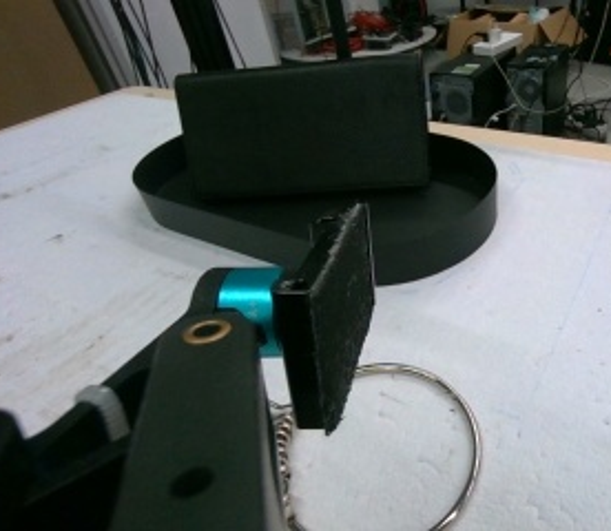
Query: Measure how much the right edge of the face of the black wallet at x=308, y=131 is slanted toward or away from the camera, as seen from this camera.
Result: toward the camera by 20°
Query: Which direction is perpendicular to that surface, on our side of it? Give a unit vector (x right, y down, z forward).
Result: [-0.35, 0.22, -0.91]
